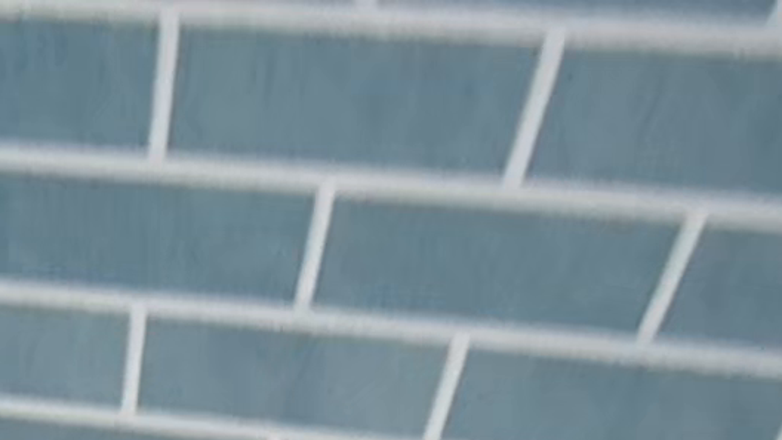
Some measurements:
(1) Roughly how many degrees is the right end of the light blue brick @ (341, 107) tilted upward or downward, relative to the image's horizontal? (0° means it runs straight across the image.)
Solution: Down by 3°
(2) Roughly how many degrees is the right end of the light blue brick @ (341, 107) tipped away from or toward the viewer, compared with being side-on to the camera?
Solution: Away by 2°
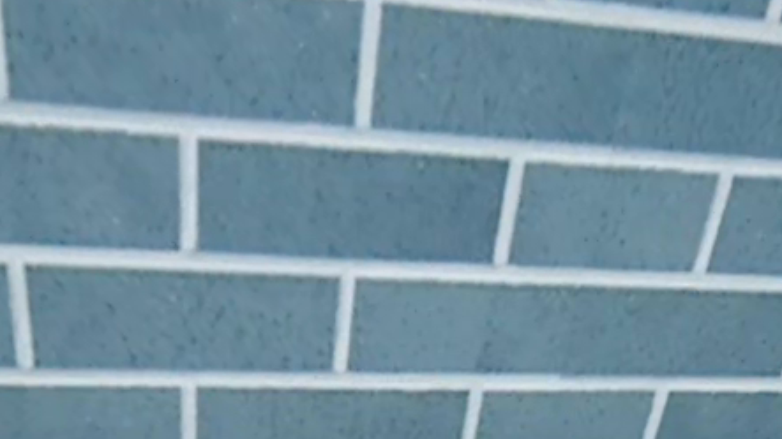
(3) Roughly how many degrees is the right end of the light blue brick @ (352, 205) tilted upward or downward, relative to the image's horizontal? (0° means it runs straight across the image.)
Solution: Down by 3°
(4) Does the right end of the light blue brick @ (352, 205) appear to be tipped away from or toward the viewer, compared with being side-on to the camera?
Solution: Away
